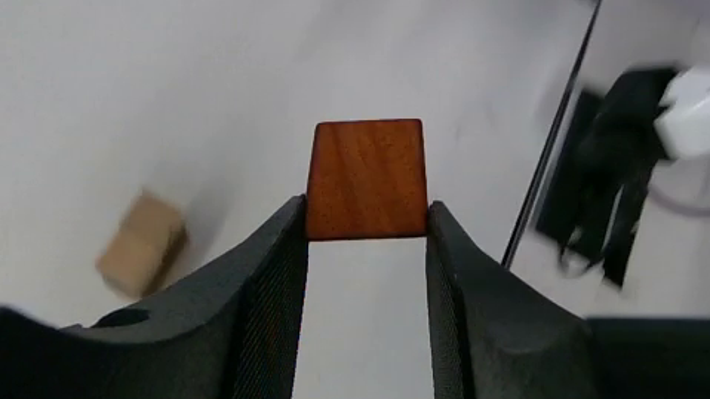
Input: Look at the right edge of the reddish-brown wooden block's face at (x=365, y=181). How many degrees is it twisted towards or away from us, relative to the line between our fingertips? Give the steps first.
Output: Normal (right, down, forward): x=-0.08, y=-0.66, z=-0.75
Line between the fingertips: x=1.00, y=0.01, z=-0.07
Result: towards us by 2°
